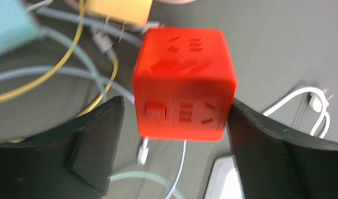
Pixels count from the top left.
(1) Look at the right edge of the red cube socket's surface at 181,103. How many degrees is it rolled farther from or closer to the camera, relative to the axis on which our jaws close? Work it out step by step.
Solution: Normal (right, down, forward): [-0.02, 0.68, -0.73]
Line between the fingertips: [1.00, 0.00, -0.03]
Result: 0°.
